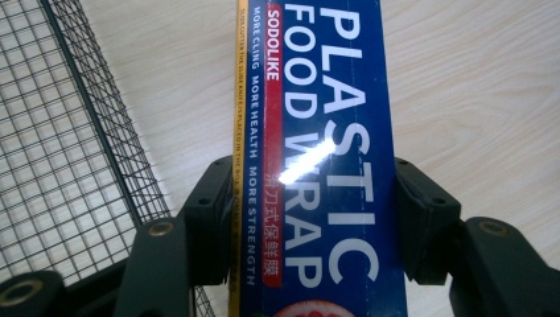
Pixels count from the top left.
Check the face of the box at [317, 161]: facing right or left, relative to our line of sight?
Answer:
Right
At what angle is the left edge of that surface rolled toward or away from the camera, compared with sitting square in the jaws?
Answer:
7° toward
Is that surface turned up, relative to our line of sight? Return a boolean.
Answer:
True
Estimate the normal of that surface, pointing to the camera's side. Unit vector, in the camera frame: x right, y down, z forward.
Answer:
[0.12, -0.23, -0.96]
